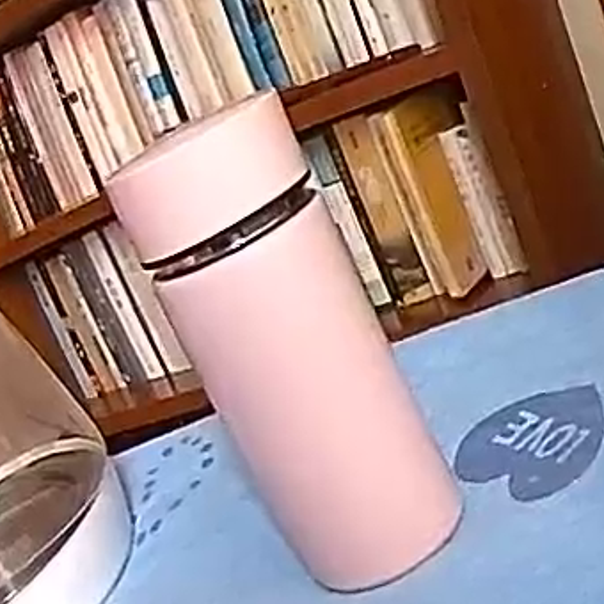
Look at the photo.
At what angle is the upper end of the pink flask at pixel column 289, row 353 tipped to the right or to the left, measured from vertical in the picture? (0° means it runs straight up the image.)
Left by 25°.
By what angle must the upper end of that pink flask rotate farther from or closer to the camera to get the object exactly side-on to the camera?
Turn it farther from the camera by 18°.
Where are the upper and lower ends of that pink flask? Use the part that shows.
column 192, row 122 and column 402, row 577
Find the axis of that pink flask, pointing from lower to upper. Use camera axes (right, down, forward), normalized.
(-0.41, -0.88, -0.25)
